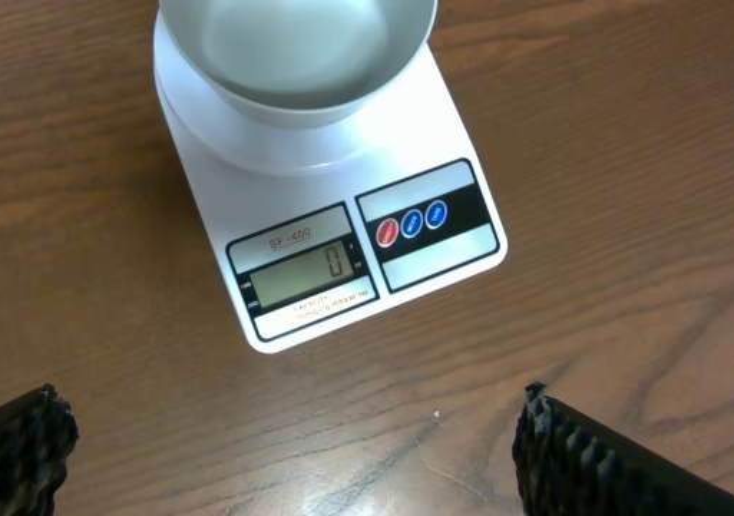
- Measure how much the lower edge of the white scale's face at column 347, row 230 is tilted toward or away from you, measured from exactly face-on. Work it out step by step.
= Normal (right, down, forward): x=0.23, y=-0.05, z=-0.97
Result: 6 deg toward.
